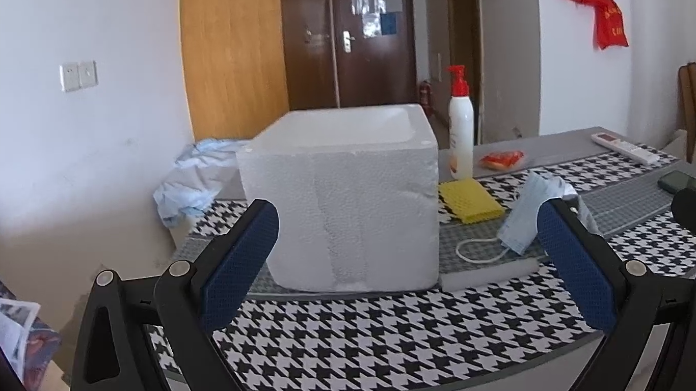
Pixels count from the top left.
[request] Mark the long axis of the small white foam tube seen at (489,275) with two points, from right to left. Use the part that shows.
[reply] (538,263) and (439,283)
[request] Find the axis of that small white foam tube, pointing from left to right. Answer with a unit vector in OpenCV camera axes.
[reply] [0.99, -0.08, -0.14]
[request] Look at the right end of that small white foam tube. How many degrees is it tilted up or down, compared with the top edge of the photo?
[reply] 12° up
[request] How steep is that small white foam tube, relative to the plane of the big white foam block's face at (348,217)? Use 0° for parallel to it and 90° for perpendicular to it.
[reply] 2°
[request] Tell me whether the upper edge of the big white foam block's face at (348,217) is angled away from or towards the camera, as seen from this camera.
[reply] towards
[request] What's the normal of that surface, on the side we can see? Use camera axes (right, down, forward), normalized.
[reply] [-0.12, 0.47, -0.87]
